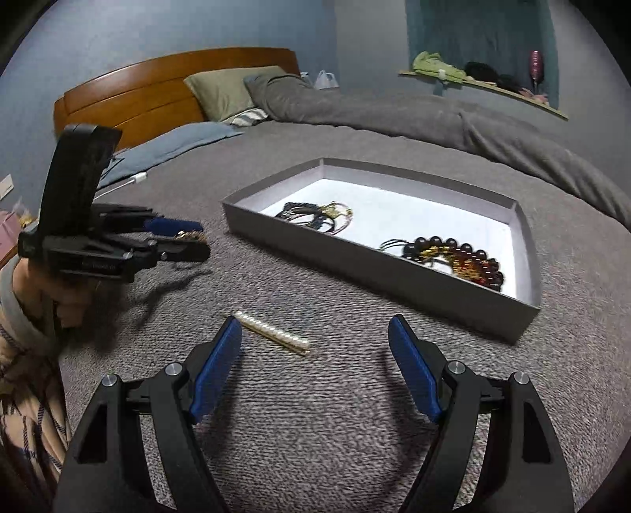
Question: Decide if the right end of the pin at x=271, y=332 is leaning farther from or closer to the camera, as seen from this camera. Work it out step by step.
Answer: Ends: right x=309, y=349; left x=233, y=314
Axis, left to right (right, down, forward): (0.87, 0.21, -0.45)
Result: closer to the camera

